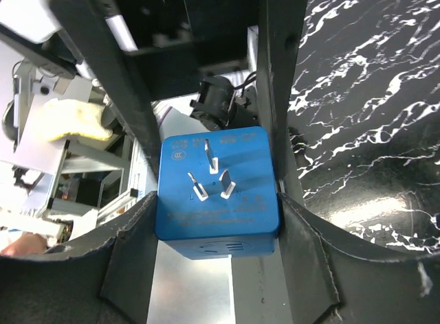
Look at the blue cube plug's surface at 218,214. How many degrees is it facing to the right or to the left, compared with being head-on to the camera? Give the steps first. Normal (right, down, forward): (-0.13, -0.49, -0.86)
Result: 8° left
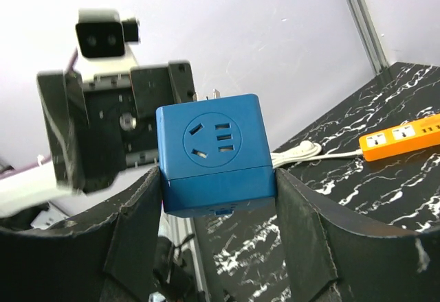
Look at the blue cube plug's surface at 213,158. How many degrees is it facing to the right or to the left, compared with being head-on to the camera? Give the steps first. Normal (right, down, forward): (-0.01, -0.26, -0.97)
Result: 2° left
